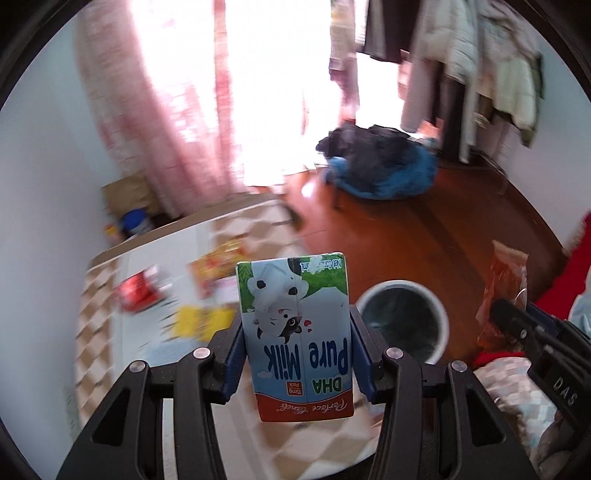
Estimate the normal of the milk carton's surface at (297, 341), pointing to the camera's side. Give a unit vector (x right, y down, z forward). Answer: (-0.08, -0.17, -0.98)
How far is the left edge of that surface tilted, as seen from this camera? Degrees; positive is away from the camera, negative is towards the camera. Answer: 4
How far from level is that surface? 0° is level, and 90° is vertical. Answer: 29 degrees
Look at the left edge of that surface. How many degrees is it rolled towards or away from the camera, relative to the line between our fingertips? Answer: 5 degrees away from the camera
